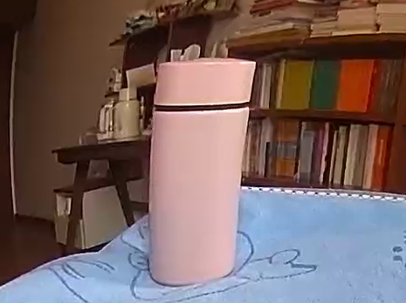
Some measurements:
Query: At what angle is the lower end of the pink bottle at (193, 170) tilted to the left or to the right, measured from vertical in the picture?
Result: to the left by 4°
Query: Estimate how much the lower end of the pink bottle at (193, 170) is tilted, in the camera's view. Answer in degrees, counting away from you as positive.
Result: 13
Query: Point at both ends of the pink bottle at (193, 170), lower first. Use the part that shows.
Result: (189, 284) and (206, 58)
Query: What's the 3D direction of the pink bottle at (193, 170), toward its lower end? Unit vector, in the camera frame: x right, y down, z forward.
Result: [-0.02, 0.98, 0.18]
